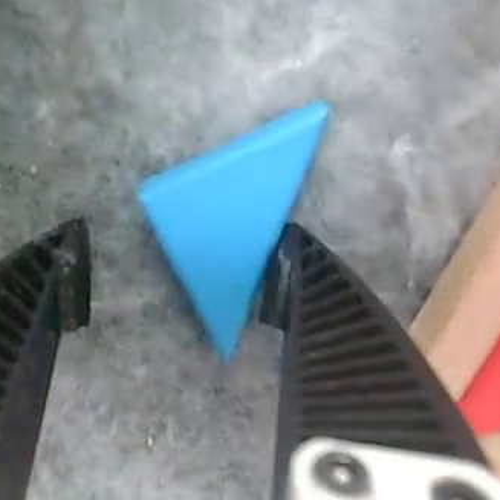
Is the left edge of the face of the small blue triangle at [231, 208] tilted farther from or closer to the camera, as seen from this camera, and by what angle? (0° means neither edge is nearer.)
5° closer to the camera.
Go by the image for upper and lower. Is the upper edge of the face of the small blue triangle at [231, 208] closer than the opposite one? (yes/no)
Yes.
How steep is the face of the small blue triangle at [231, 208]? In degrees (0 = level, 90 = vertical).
2°.
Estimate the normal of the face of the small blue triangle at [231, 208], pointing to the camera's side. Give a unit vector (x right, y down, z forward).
x=0.11, y=0.32, z=-0.94
